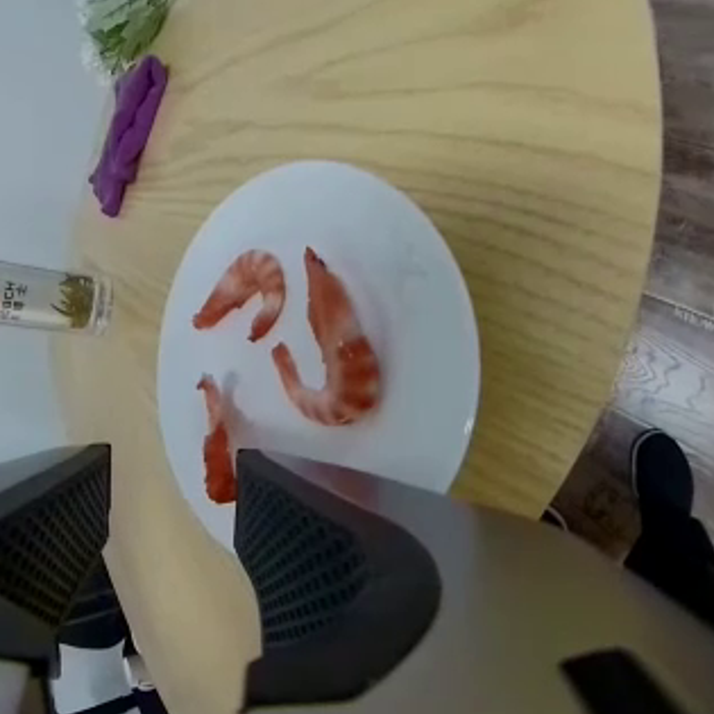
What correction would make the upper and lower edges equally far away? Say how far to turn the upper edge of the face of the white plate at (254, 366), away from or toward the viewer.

Turn it 1 deg away from the viewer.

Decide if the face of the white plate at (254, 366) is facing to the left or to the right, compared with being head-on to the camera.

Left.

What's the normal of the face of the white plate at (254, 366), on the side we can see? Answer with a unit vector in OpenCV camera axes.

(-0.49, 0.01, -0.87)

